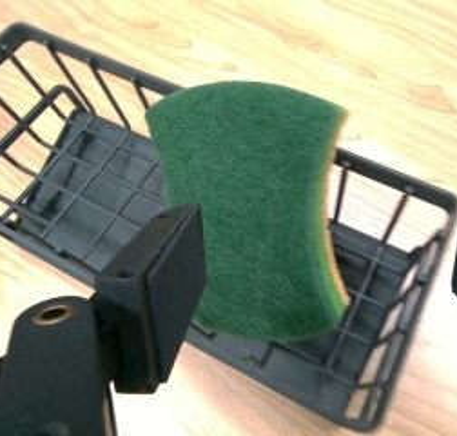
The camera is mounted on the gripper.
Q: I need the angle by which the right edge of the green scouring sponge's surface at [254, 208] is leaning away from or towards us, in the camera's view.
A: Towards us by 22°.
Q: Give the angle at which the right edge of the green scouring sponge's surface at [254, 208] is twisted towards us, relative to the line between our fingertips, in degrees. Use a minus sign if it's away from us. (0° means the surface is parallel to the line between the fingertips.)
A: 15
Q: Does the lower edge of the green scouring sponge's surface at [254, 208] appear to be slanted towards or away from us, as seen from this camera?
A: Away from us.
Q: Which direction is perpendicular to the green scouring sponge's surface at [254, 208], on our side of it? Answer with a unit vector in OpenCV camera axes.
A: (-0.42, 0.20, -0.88)
